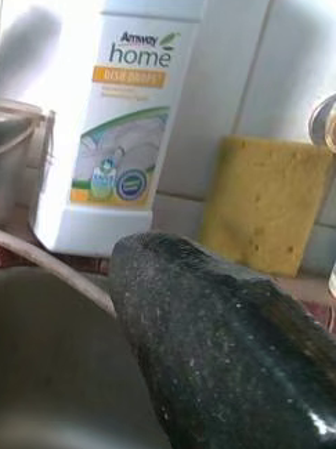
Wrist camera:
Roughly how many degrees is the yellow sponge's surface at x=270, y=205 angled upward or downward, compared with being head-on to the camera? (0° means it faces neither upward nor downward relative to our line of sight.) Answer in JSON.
{"direction": "down", "degrees": 11}
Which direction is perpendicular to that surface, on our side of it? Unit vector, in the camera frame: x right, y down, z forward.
(0.01, 0.21, -0.98)
